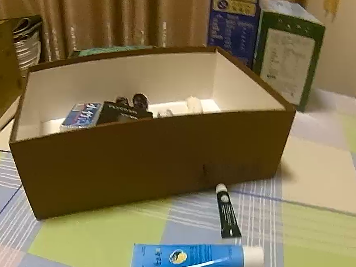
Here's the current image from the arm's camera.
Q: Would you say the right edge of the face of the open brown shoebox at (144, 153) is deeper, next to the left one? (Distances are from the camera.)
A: yes
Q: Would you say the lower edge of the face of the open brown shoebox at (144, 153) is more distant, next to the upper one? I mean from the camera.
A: yes
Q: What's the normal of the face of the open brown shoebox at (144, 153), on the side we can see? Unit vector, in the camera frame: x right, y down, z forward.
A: (0.30, 0.54, -0.79)
